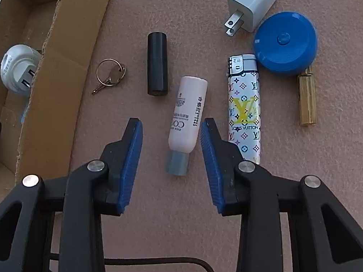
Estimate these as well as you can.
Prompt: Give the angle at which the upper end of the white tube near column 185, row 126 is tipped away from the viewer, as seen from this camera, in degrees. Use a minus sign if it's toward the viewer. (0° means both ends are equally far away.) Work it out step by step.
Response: Ends: upper column 195, row 77; lower column 174, row 174
Axis, lower to upper (right, down, forward): x=0.21, y=-0.97, z=-0.12
Result: -4

